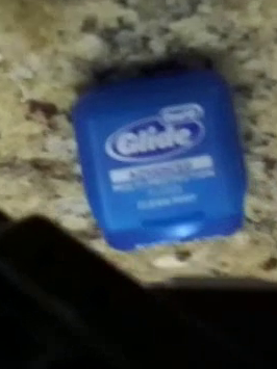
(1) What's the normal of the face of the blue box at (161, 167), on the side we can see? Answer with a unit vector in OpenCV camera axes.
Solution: x=0.02, y=0.30, z=-0.95
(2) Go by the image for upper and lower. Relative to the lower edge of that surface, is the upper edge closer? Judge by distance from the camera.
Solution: yes
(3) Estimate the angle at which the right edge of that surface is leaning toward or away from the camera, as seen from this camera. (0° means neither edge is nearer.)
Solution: away from the camera by 3 degrees
